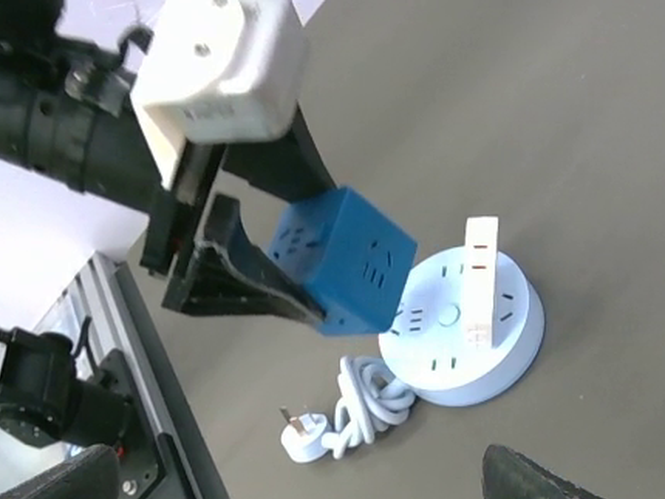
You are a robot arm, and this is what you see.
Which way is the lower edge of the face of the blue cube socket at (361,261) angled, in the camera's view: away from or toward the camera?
Toward the camera.

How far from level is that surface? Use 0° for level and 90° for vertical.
79 degrees.

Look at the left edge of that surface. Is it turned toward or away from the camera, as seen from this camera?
Toward the camera.

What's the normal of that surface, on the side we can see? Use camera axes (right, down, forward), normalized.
[0.62, -0.15, -0.77]

